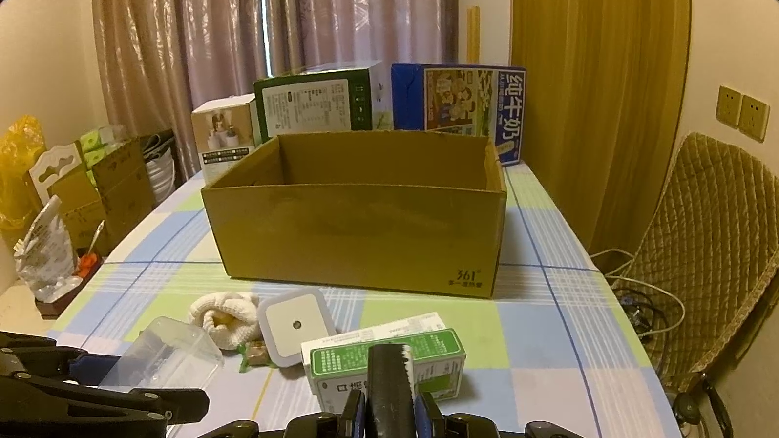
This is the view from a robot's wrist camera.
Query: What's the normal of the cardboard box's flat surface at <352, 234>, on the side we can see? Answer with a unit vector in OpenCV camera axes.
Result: x=-0.17, y=0.48, z=-0.86
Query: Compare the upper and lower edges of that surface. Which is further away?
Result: lower
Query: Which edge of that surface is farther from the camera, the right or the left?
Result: left
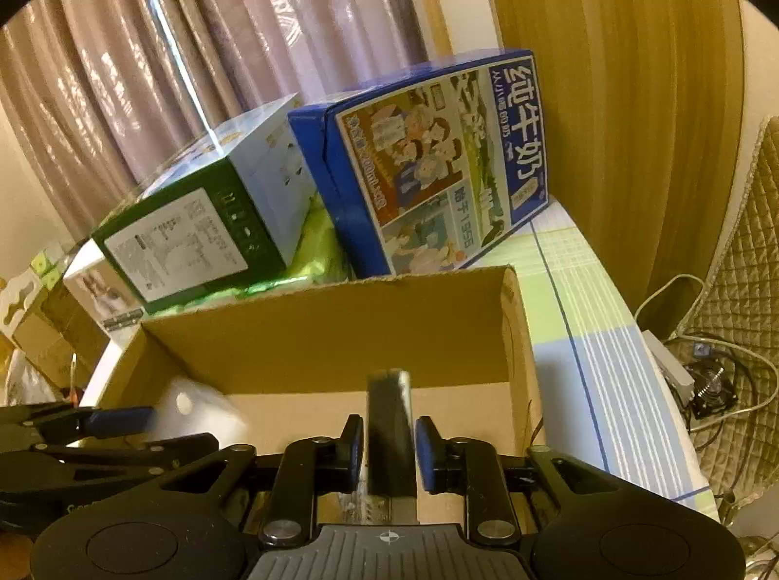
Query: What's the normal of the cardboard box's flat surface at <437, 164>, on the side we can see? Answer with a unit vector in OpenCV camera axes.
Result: x=0.58, y=0.39, z=-0.72
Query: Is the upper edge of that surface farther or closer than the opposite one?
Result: closer
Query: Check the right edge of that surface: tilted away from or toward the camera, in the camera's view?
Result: away
